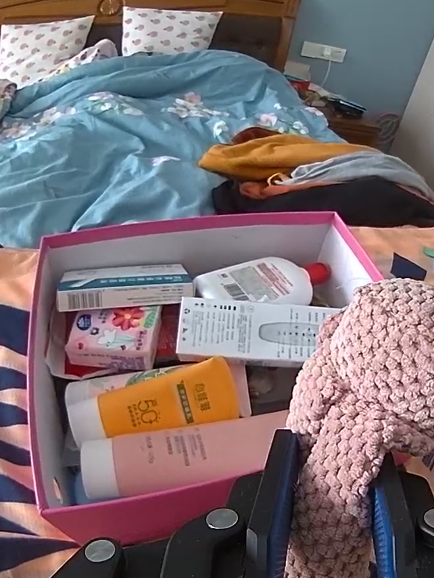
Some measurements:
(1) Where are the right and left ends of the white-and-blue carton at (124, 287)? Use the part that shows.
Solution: (193, 281) and (55, 293)
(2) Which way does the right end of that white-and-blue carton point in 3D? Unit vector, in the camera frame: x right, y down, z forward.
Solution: (0.95, -0.06, 0.30)
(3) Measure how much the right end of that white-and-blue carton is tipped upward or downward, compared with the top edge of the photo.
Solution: Upward by 5 degrees
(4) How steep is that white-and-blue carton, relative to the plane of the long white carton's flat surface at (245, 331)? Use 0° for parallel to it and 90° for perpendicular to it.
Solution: 15 degrees
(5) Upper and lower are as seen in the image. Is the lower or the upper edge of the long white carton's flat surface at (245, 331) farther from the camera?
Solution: The upper edge
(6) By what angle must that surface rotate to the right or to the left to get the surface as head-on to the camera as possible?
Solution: Turn it to the left by 4 degrees
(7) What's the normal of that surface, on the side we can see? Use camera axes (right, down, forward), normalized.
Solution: (0.00, -0.34, -0.94)
